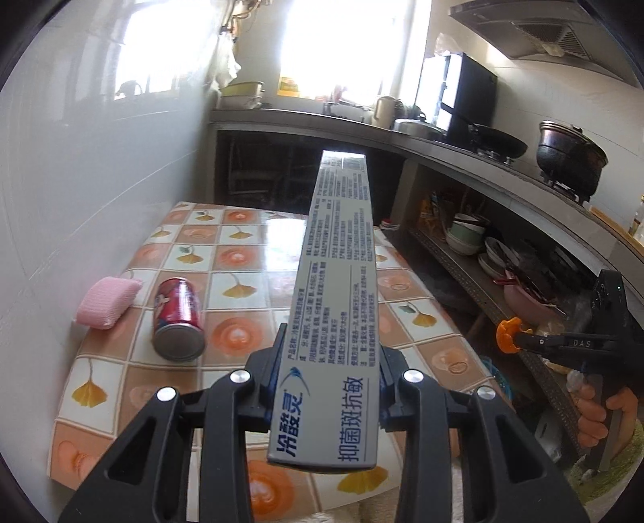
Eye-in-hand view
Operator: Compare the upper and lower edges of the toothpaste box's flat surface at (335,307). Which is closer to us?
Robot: lower
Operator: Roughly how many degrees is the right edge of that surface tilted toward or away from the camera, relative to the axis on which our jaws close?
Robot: 0 degrees
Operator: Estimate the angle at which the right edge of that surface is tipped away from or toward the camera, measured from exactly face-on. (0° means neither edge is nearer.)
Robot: 3 degrees away
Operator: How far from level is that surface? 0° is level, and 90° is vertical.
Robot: 18 degrees
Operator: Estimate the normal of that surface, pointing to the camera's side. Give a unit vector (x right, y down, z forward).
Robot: [0.01, -0.68, -0.73]
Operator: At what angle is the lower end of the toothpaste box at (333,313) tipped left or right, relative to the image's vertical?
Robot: 5 degrees left
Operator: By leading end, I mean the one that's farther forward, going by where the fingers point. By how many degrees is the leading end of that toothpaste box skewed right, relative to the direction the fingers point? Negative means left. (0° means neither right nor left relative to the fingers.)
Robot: 7
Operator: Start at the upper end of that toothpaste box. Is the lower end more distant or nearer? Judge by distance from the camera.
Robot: nearer
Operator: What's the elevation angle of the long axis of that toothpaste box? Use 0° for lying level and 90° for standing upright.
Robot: 16 degrees
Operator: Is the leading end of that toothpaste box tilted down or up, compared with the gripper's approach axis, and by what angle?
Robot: 34 degrees up
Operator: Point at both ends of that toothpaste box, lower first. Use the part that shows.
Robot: (317,472) and (345,152)
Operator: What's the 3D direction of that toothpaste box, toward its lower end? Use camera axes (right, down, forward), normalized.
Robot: [-0.10, 0.73, -0.68]
